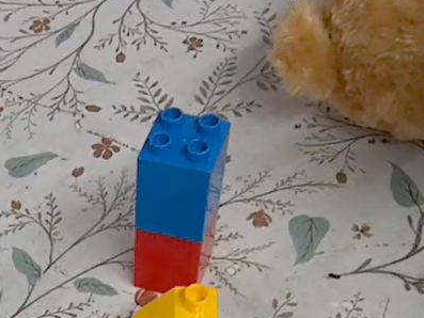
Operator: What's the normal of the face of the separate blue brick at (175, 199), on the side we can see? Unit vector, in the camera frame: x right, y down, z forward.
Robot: [-0.19, 0.54, -0.82]
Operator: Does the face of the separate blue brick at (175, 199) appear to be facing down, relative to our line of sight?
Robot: yes
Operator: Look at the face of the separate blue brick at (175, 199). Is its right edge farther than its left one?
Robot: no
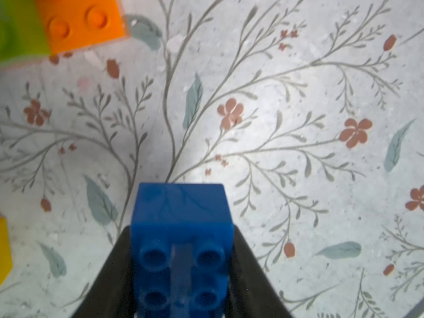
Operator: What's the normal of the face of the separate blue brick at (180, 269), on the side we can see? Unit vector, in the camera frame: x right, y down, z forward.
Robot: [0.18, 0.38, -0.91]
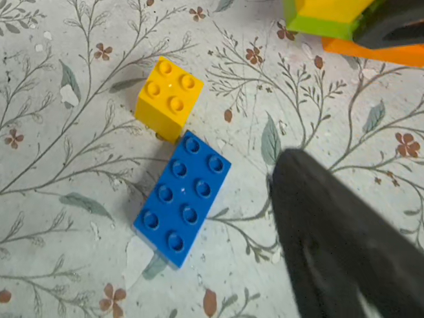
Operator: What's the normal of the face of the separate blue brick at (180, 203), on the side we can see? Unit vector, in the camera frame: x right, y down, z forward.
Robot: [0.19, -0.22, -0.96]
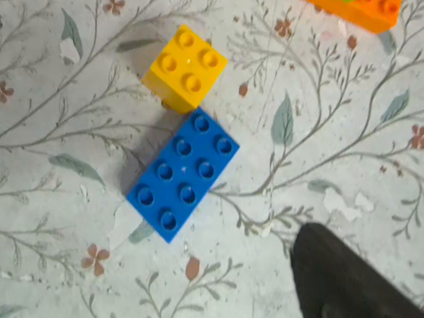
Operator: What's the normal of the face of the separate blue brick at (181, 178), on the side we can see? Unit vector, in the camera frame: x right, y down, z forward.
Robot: [0.22, 0.00, -0.97]
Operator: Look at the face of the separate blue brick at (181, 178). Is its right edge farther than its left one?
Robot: yes
